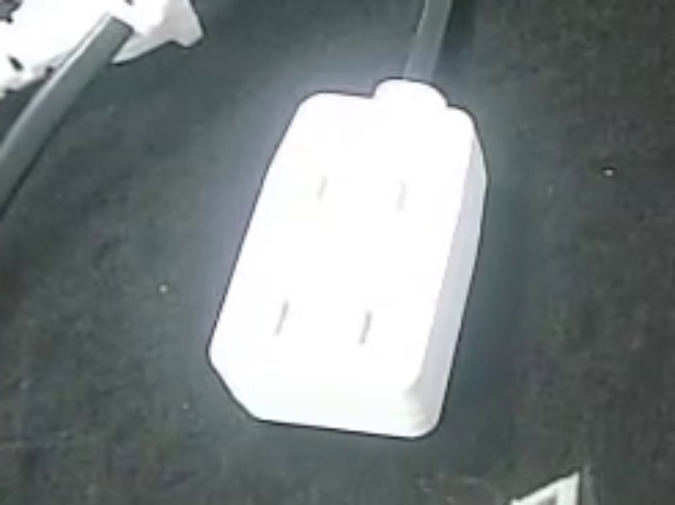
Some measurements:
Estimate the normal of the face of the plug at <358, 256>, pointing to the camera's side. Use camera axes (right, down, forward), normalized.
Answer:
[-0.21, -0.47, -0.86]
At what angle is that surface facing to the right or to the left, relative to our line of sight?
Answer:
left by 13°
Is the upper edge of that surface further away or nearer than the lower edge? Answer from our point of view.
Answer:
further away
